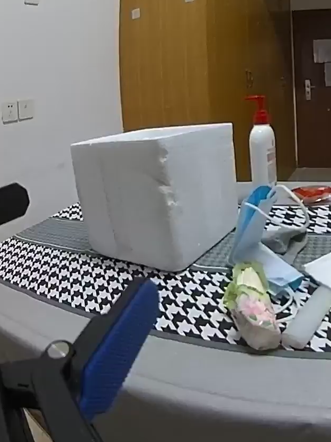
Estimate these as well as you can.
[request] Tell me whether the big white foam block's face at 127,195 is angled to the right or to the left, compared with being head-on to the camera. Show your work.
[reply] Normal (right, down, forward): x=-0.60, y=0.35, z=-0.72
Result: left
